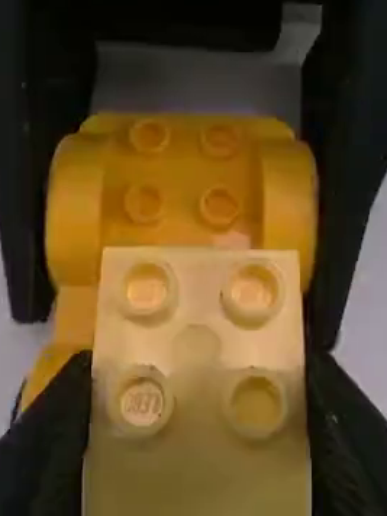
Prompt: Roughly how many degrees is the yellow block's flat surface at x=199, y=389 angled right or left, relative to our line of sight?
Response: 1° left.

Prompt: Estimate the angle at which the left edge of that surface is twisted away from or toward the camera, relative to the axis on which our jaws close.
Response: 1° away.

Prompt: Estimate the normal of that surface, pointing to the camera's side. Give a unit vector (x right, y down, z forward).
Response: [-0.03, -0.24, -0.97]

